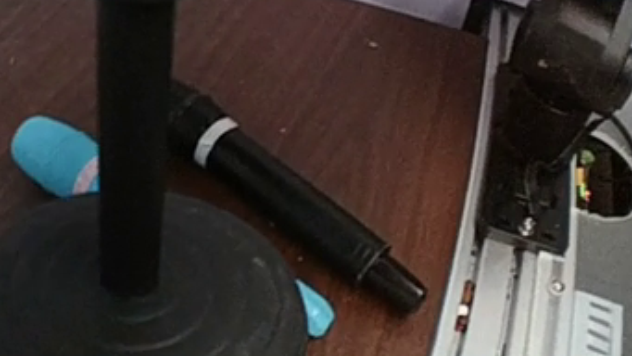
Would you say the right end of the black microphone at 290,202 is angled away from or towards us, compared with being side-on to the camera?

towards

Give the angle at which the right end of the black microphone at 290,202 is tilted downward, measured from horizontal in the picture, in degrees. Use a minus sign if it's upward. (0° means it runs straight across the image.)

38

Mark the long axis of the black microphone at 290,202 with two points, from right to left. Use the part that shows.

420,305 and 159,100

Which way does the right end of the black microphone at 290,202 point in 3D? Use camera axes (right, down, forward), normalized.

[0.77, 0.57, -0.28]

